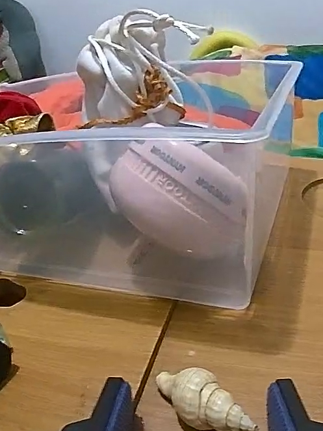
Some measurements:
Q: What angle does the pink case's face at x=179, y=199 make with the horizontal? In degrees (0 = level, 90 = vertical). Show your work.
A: Normal (right, down, forward): (-0.34, 0.57, -0.75)
Up: (-0.12, -0.86, -0.50)
Result: 86°.
